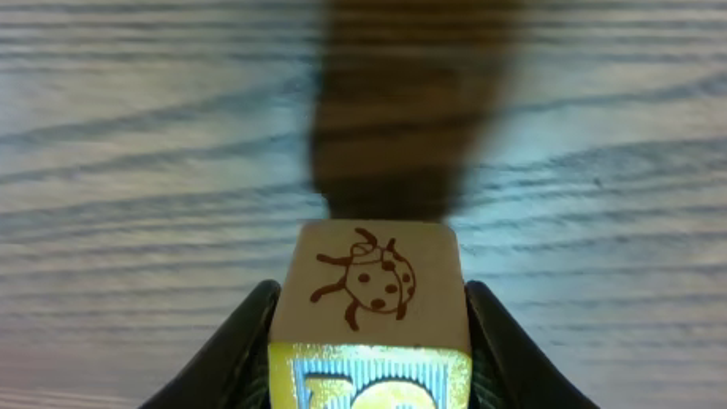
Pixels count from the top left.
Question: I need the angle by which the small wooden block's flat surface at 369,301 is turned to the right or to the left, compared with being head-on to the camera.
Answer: To the right by 2 degrees

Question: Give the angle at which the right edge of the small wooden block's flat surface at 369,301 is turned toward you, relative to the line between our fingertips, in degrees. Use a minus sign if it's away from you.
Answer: -1

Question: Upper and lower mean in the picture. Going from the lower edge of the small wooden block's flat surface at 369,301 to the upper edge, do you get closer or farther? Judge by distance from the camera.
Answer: Farther

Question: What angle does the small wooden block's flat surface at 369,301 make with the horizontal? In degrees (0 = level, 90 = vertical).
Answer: 84 degrees

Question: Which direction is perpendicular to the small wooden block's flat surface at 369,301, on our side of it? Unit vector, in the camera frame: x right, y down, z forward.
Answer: x=0.02, y=-0.80, z=-0.60

